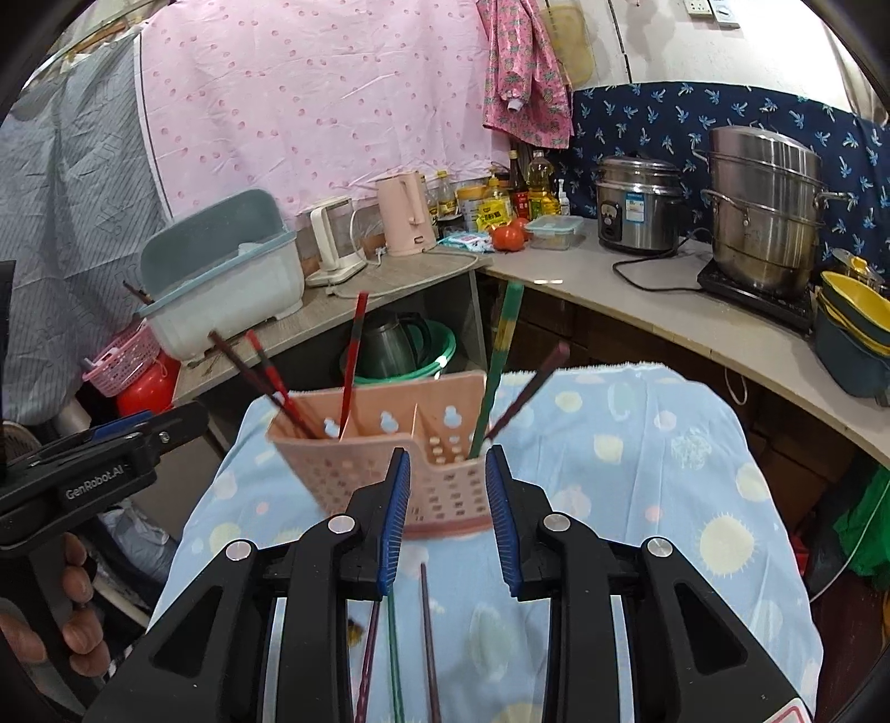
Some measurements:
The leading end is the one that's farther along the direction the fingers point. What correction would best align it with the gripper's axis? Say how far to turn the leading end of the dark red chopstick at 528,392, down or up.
Turn it 53 degrees up.

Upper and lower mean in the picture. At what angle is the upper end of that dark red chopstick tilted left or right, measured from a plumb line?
30 degrees right.

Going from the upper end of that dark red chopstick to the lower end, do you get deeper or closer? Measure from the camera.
Deeper.

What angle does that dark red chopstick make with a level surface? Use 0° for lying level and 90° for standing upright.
58 degrees.

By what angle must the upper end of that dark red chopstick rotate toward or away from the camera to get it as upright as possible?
Turn it 12 degrees away from the camera.

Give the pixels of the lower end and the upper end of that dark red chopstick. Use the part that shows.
487,439 and 568,344

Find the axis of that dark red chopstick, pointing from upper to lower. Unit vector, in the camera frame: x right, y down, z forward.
x=-0.30, y=0.61, z=0.73

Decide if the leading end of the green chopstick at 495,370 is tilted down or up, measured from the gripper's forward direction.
Down.

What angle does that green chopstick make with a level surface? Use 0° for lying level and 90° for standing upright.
73 degrees.

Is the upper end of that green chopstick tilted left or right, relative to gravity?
Right.

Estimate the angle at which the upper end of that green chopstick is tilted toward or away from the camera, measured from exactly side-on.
43 degrees toward.

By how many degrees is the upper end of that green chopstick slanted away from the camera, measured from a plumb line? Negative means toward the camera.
-5

